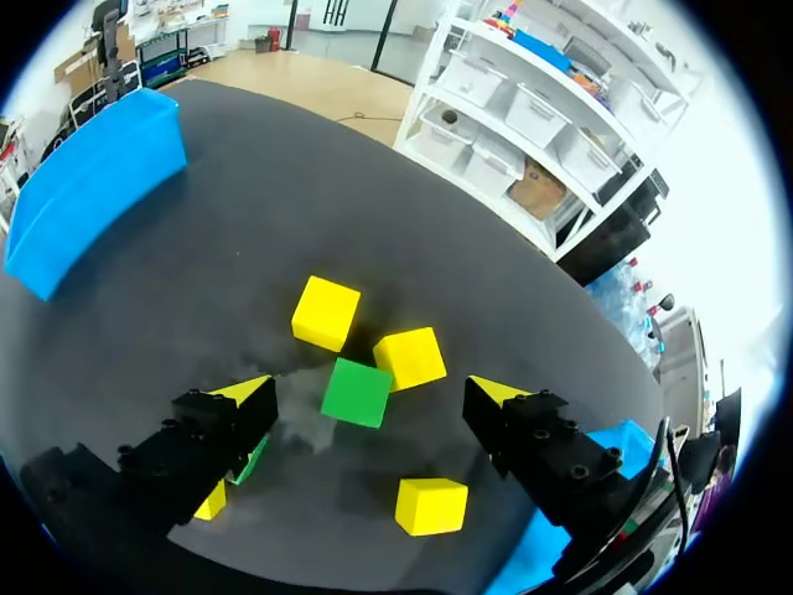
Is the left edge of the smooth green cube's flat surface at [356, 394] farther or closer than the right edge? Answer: Closer
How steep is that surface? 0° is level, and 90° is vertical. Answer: 2 degrees
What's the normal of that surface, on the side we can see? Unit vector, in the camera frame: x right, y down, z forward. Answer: (0.29, -0.39, -0.88)
